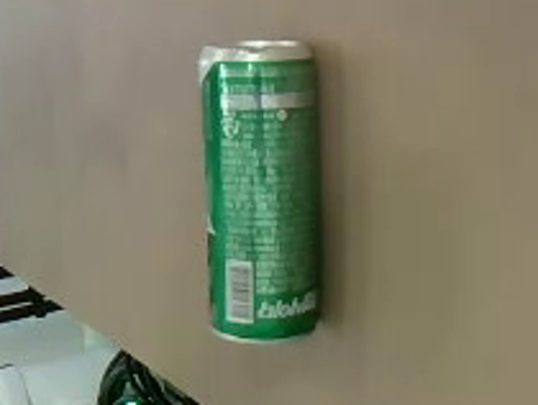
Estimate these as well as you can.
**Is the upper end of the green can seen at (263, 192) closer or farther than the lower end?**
closer

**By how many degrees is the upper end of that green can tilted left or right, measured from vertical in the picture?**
left by 2°

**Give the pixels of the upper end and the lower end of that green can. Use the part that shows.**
(255, 42) and (266, 342)

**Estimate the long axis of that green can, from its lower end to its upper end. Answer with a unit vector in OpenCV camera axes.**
[-0.02, -0.98, -0.21]

